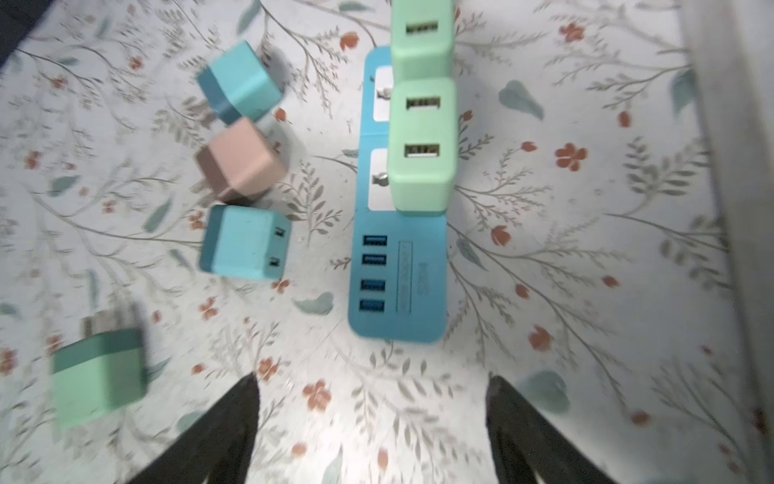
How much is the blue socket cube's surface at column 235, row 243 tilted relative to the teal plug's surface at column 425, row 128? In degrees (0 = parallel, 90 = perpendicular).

2°

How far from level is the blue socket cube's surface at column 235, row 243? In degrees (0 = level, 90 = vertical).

3°

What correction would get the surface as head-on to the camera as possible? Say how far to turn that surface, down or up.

turn it down by 12°

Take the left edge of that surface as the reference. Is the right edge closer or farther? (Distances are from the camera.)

closer

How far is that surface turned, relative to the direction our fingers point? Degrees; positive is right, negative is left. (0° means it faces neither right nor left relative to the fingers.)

-11

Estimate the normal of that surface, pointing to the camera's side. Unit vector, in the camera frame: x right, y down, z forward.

[-0.10, -0.17, -0.98]

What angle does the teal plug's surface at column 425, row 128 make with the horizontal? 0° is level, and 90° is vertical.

2°

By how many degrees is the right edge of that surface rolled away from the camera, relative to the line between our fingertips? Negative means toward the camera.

-10

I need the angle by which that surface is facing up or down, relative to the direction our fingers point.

up by 40°

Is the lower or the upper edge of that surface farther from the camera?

the upper edge

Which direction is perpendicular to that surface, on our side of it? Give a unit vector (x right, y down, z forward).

[-0.11, -0.20, -0.97]

